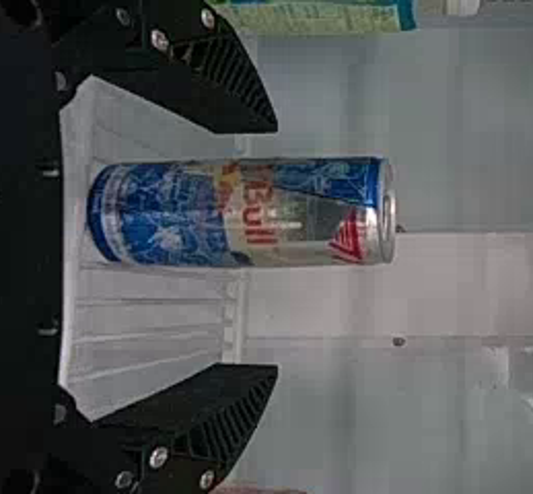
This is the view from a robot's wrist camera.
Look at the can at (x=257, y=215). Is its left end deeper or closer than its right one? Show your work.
Ends: left (x=88, y=219); right (x=393, y=211)
Axis, right to left (right, down, forward): (-0.94, 0.02, 0.34)
Result: deeper

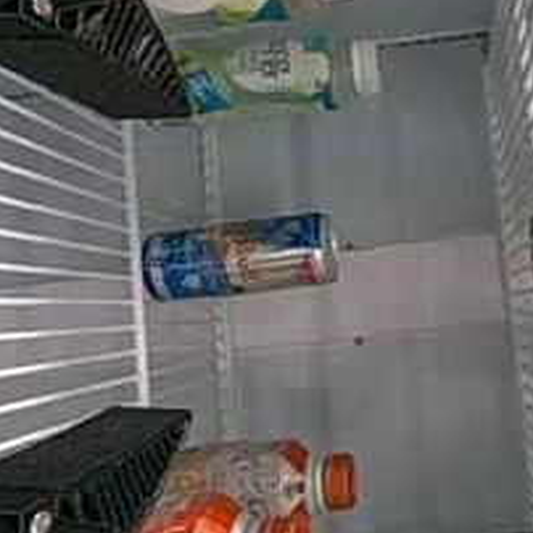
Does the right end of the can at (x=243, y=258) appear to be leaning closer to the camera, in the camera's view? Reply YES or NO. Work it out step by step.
Ends: right (x=336, y=243); left (x=144, y=274)
Axis, left to right (right, down, forward): (0.95, -0.16, -0.28)
Result: YES

